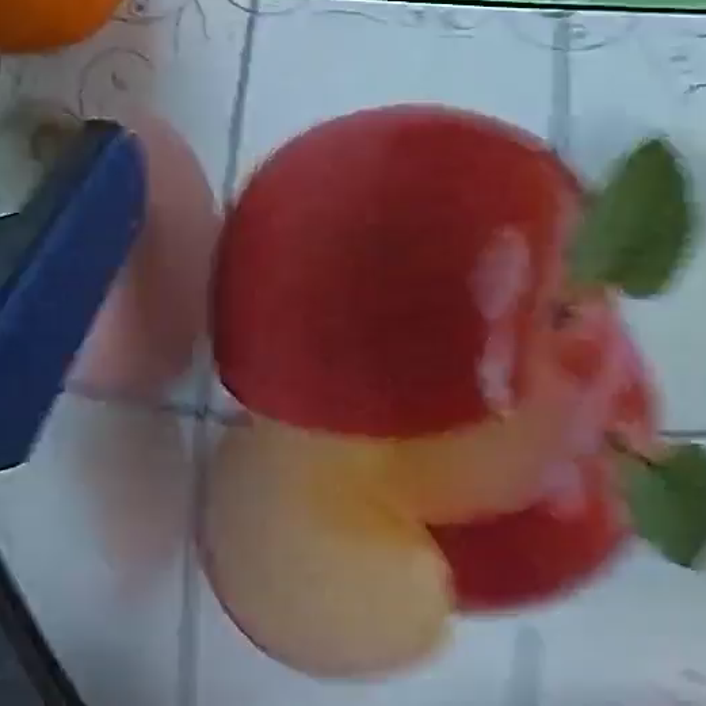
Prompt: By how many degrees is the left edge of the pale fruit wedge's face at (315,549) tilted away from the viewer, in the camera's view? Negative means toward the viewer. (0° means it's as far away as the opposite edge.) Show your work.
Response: Normal (right, down, forward): x=-0.08, y=0.04, z=-1.00
Result: 7

